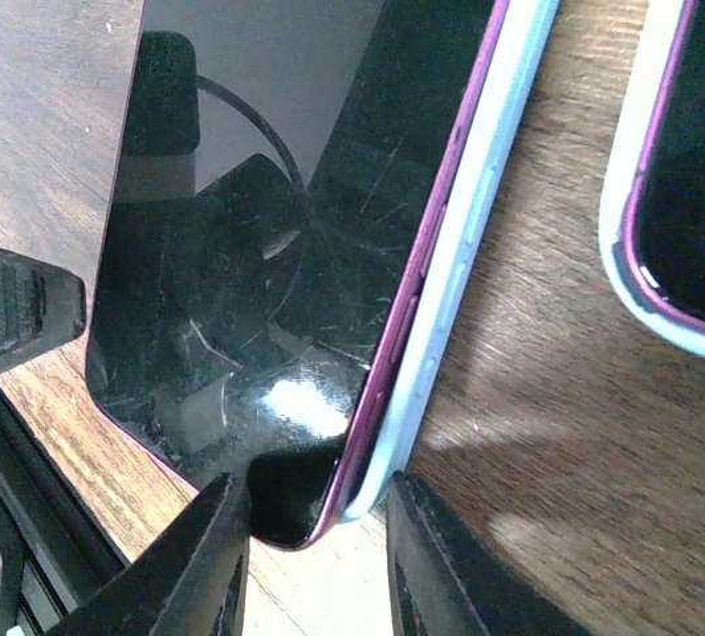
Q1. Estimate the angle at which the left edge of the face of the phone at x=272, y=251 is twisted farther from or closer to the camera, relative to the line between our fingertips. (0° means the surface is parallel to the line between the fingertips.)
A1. farther from the camera by 34°

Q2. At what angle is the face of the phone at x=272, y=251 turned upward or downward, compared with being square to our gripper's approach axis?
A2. upward by 20°

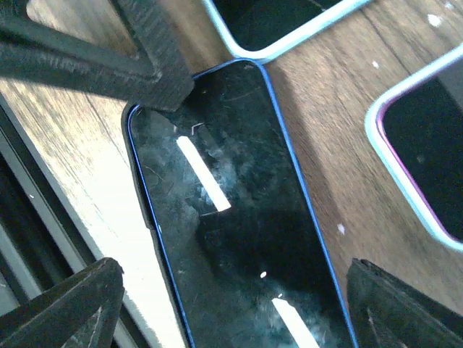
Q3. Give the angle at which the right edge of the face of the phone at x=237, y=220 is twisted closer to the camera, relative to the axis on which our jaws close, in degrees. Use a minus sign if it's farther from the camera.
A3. 9

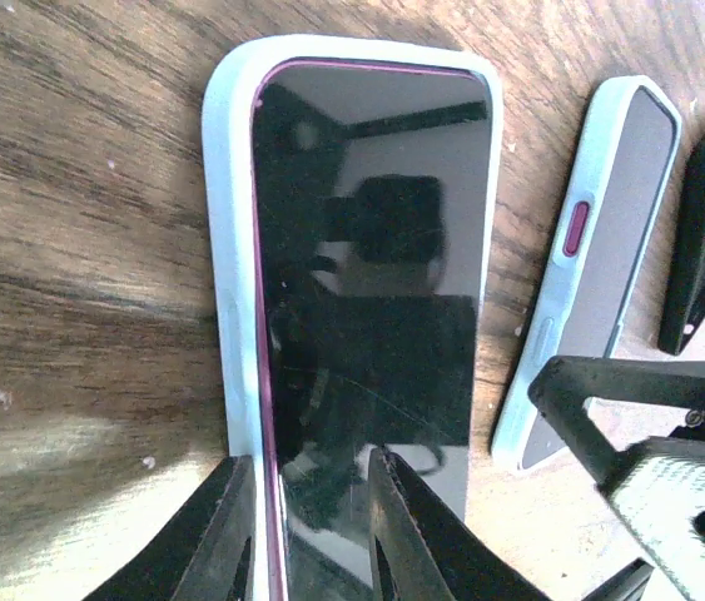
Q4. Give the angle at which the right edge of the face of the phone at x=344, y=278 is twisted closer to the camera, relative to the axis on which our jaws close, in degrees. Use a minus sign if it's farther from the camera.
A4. -40

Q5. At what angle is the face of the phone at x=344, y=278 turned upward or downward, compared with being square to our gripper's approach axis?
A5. upward by 7°

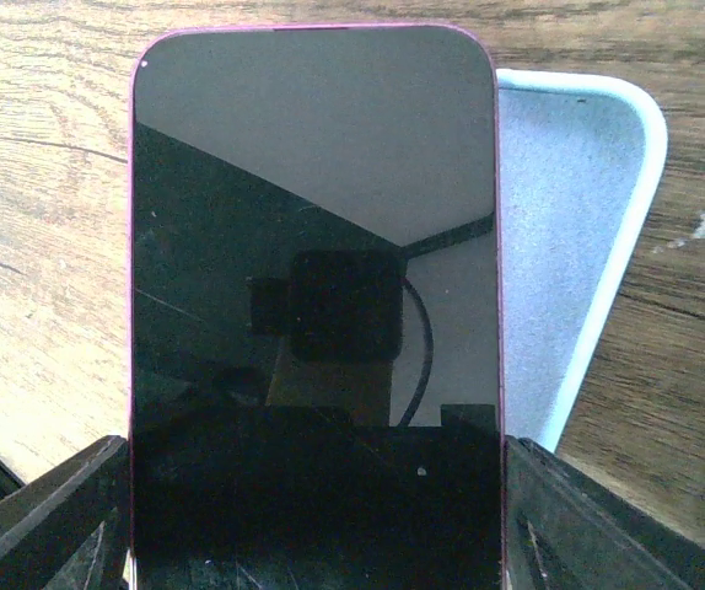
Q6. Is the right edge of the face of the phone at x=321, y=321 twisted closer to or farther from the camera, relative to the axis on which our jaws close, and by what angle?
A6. closer to the camera by 2°

